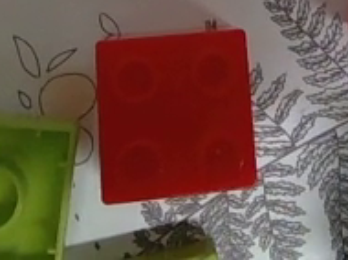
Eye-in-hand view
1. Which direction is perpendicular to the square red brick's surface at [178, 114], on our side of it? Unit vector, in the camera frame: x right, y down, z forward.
[0.09, 0.11, -0.99]
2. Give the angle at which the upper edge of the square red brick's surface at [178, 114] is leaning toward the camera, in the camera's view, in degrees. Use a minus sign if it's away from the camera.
5
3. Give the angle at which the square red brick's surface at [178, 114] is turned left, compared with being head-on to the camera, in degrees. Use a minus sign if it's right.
-5
